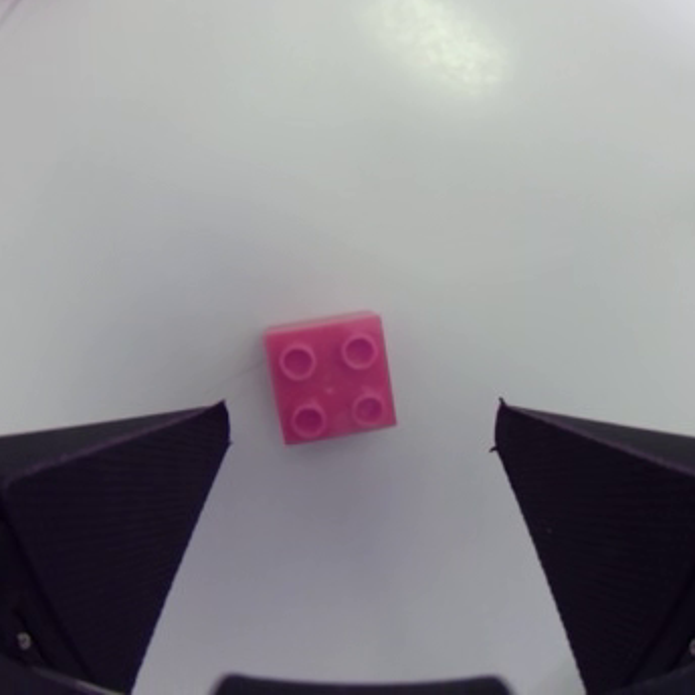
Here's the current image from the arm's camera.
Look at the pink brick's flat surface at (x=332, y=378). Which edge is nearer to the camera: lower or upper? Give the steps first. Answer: Normal (right, down, forward): [0.12, 0.15, -0.98]
Result: the upper edge
